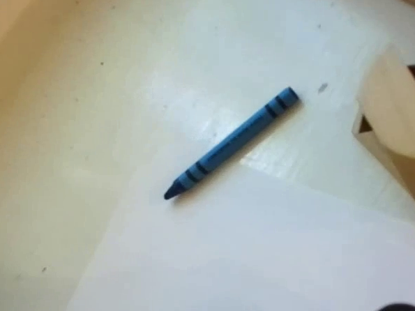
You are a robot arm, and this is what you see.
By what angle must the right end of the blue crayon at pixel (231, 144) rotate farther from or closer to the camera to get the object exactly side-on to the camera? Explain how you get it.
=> Ends: right (294, 92); left (165, 198)
Axis, left to right (right, down, forward): x=0.73, y=-0.64, z=-0.23
Result: Turn it 11 deg farther from the camera.
